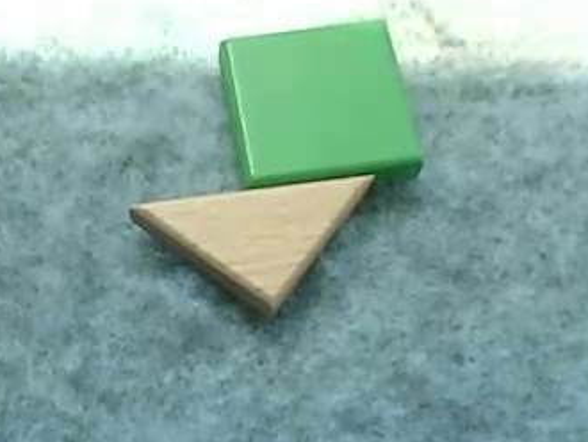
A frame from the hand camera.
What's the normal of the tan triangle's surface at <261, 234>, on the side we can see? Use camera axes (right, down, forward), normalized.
x=0.13, y=-0.42, z=-0.90

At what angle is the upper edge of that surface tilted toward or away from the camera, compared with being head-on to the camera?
24 degrees away

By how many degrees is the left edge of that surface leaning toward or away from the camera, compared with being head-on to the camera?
6 degrees toward

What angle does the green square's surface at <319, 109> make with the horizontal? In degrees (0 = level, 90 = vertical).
0 degrees

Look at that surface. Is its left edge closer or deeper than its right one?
closer

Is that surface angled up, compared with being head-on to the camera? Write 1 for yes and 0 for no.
1

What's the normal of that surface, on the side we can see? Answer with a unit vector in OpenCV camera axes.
x=0.11, y=-0.42, z=-0.90

